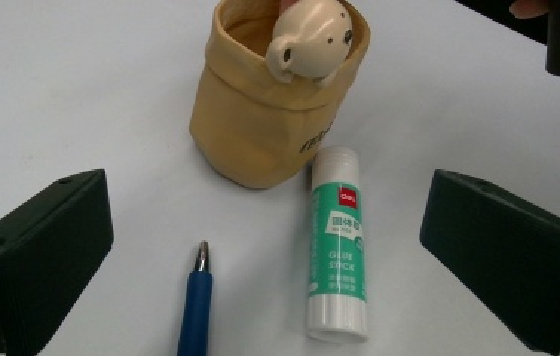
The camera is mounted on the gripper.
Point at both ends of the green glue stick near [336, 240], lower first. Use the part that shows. [339, 342] and [333, 147]
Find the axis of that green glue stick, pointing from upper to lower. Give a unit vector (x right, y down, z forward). (-0.07, 0.81, -0.58)
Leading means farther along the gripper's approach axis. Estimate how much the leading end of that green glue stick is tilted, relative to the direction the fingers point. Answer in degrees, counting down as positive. -37
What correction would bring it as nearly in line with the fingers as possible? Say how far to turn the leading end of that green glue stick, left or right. turn it left by 10 degrees
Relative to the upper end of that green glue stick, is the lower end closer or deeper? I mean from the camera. closer
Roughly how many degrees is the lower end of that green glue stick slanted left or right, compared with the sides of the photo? right by 2 degrees
